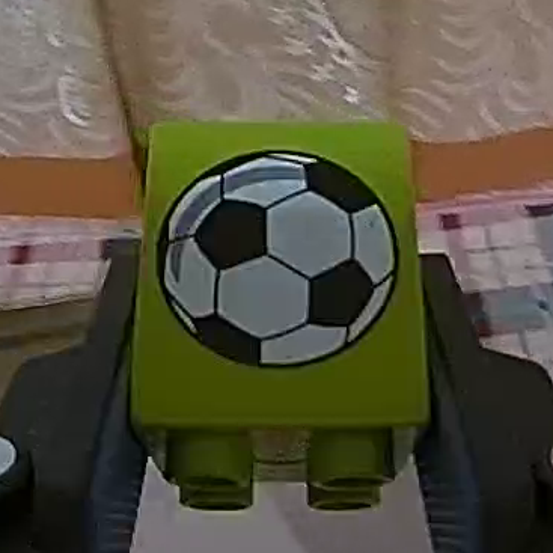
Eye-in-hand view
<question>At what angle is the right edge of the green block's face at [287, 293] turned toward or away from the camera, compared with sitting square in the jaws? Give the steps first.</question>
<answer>Normal (right, down, forward): (0.03, -0.37, -0.93)
Line between the fingertips: (1.00, 0.00, 0.01)
Result: Away from the camera by 1°.</answer>
